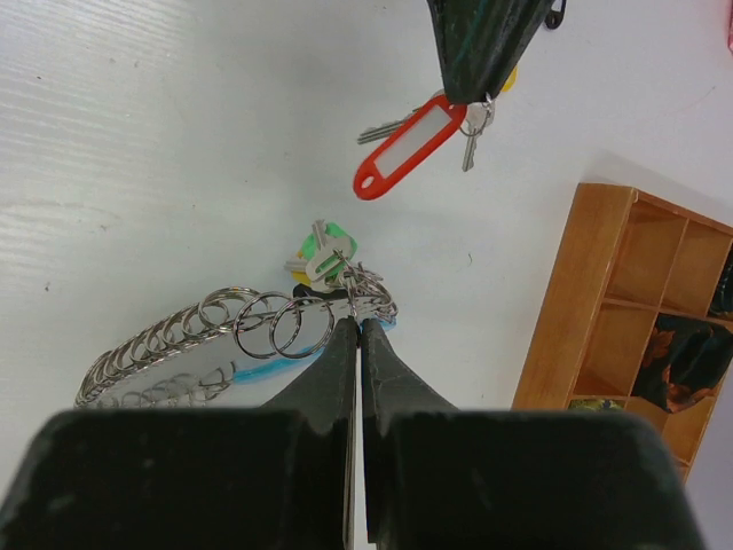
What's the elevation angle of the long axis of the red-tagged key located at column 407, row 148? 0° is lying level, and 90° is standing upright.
24 degrees
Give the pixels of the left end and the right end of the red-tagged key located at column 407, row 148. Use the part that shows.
column 357, row 194 and column 460, row 99
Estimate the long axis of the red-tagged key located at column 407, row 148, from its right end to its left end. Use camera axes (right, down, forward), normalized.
[-0.73, 0.63, 0.27]
